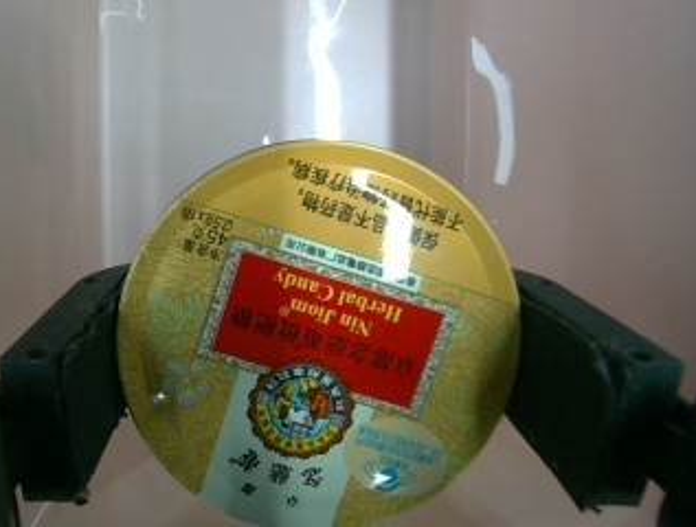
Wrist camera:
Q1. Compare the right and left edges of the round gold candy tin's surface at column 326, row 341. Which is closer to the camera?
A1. Left.

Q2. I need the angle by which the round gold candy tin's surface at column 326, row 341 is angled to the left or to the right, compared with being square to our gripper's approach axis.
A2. Right by 2°.

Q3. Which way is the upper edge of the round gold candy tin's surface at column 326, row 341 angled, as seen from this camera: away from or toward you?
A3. Toward.

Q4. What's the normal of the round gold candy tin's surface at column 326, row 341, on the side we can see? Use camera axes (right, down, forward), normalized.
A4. [0.20, 0.13, -0.97]

